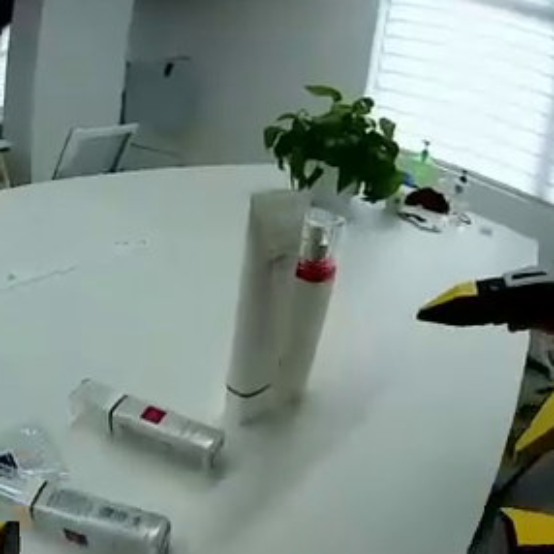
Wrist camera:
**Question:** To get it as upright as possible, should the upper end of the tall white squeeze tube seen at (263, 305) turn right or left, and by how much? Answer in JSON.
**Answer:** {"turn": "right", "degrees": 1}

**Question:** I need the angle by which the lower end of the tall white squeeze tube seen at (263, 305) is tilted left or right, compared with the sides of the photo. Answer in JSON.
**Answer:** {"direction": "left", "degrees": 9}

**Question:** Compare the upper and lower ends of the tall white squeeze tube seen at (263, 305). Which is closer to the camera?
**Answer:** Upper

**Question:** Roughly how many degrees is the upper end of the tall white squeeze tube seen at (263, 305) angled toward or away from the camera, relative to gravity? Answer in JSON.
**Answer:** {"direction": "away", "degrees": 2}

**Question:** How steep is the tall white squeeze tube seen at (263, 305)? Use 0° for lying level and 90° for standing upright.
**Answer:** 88°

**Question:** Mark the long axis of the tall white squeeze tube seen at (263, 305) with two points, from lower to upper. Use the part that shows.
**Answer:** (244, 422) and (281, 189)

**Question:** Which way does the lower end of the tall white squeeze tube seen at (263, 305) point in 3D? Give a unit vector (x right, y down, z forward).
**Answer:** [-0.16, 0.92, 0.36]

